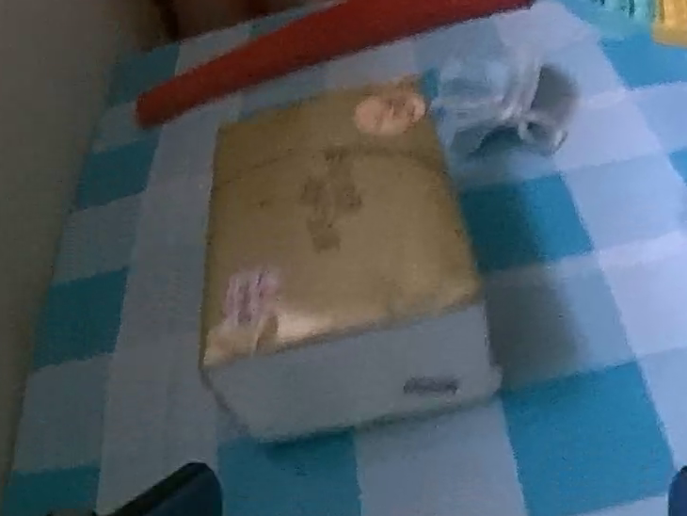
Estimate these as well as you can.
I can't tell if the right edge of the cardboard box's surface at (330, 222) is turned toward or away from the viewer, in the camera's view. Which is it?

Toward.

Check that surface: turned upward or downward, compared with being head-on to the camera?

Up.

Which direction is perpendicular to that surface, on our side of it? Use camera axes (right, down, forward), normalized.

(-0.23, -0.66, -0.72)

